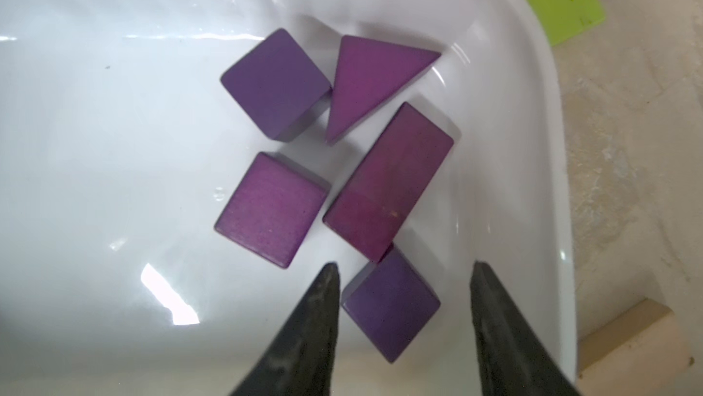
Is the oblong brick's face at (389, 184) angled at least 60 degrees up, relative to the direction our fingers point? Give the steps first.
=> Normal (right, down, forward): (-0.03, 0.11, -0.99)
Fingers: (0.14, -0.66, 0.74)
Result: No.
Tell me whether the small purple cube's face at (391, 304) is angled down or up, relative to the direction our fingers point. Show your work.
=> Normal (right, down, forward): (-0.08, 0.09, -0.99)
Fingers: (0.14, -0.66, 0.74)
Result: Up.
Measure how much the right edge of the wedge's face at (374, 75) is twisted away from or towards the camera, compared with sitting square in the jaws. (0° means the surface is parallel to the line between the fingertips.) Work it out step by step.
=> Normal (right, down, forward): (-0.04, 0.10, -0.99)
Line between the fingertips: (0.99, 0.03, -0.17)
Result: 8 degrees away.
